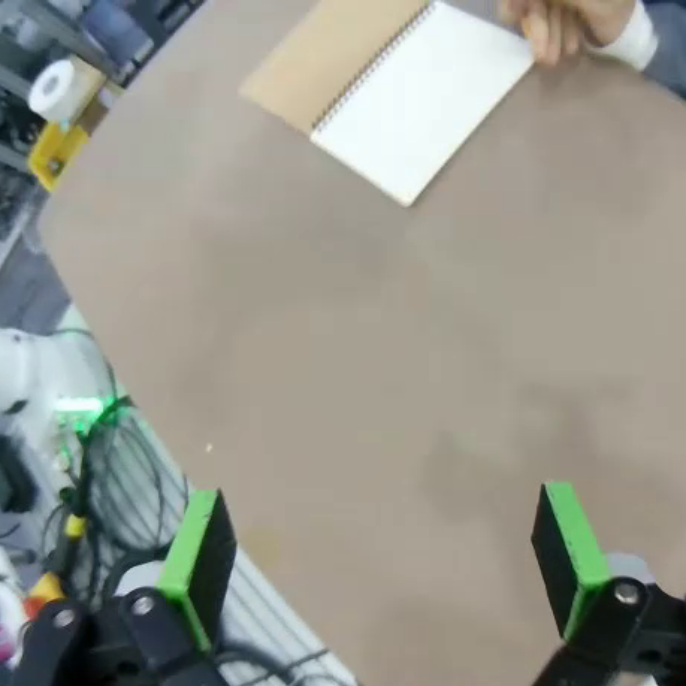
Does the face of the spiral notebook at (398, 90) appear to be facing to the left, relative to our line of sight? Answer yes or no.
Yes.
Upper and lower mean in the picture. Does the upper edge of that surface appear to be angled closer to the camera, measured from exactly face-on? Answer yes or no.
No.
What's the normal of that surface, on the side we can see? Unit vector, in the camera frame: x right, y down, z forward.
(-0.40, -0.15, -0.90)
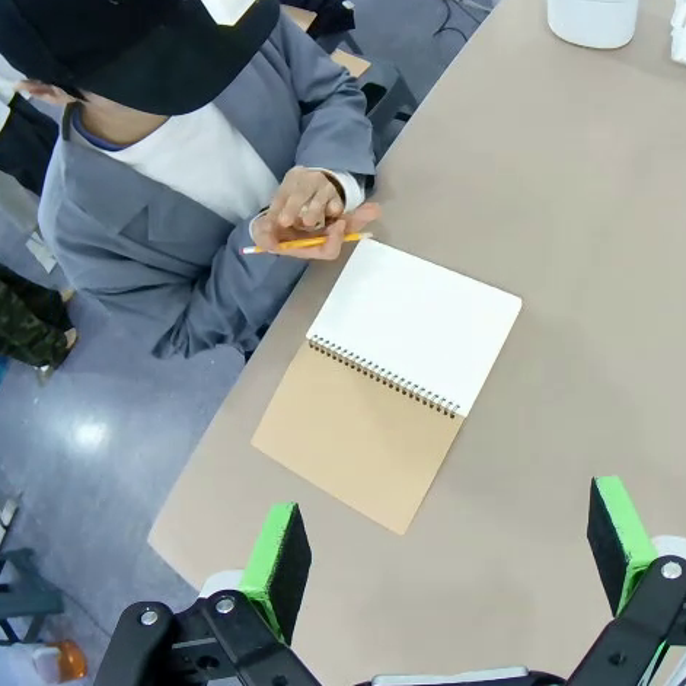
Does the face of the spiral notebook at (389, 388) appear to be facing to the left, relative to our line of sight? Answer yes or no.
Yes.
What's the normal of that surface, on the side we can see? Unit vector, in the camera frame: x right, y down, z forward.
(-0.33, -0.26, -0.91)
